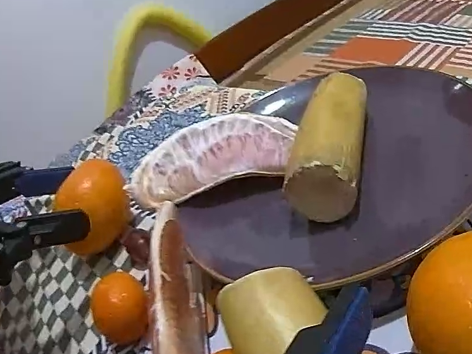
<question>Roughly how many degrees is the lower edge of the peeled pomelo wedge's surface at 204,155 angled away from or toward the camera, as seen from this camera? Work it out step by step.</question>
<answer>Normal (right, down, forward): x=-0.15, y=-0.51, z=-0.85
Result: toward the camera by 34 degrees</answer>
